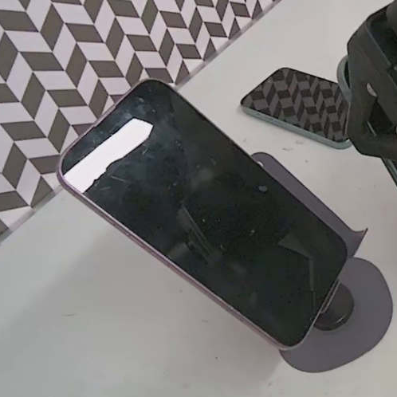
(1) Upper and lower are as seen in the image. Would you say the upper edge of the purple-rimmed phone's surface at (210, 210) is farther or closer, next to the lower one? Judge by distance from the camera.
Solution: farther
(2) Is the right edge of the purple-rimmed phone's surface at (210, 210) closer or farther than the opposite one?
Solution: farther
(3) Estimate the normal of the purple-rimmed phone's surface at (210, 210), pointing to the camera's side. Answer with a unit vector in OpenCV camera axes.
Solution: x=0.28, y=-0.24, z=-0.93
